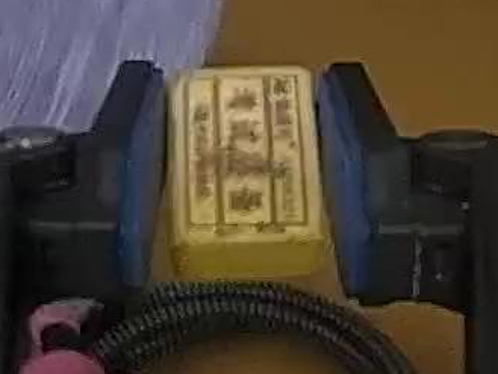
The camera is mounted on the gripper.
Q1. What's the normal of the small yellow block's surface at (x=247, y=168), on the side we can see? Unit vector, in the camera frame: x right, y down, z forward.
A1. [0.01, -0.60, -0.80]

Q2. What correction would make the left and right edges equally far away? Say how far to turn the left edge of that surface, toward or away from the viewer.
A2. 0°

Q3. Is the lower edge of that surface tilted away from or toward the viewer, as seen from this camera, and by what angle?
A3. Toward by 38°

